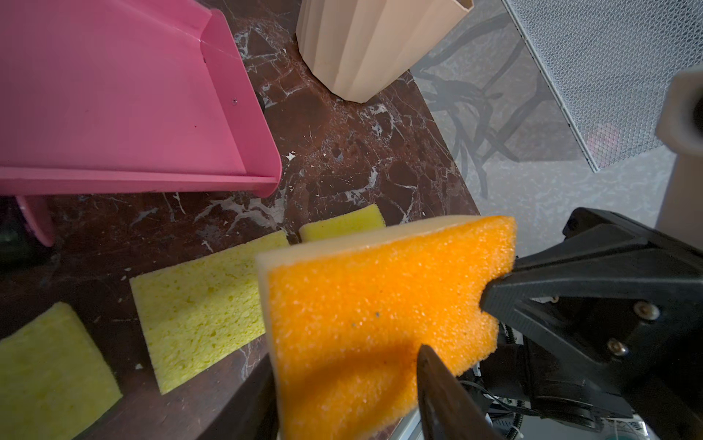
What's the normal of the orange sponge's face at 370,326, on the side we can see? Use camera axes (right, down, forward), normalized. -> [0.52, 0.08, -0.85]
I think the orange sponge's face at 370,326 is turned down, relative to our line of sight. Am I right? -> yes
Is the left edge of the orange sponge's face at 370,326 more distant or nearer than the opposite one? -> nearer
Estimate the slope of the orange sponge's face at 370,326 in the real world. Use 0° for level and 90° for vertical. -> 25°
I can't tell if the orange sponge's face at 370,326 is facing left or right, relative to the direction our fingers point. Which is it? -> right
